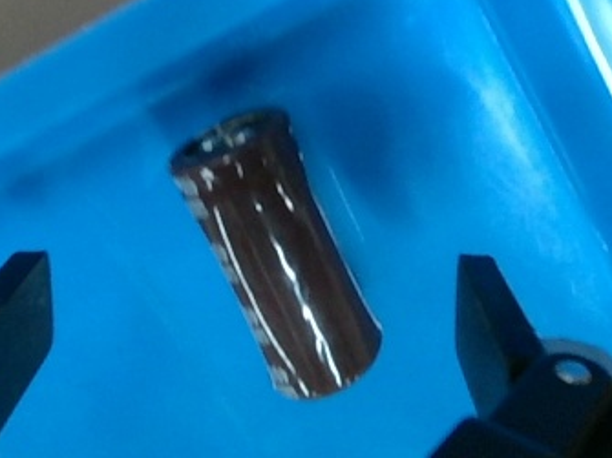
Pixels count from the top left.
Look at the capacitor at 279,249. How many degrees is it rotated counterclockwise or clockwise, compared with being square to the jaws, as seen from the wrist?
Counterclockwise by 20°

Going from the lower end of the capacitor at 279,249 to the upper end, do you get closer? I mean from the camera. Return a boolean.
True

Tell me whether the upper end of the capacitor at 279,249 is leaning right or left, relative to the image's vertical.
Left

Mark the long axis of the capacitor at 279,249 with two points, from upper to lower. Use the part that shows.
226,119 and 337,392

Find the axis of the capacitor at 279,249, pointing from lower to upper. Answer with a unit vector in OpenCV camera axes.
(-0.35, -0.85, -0.40)

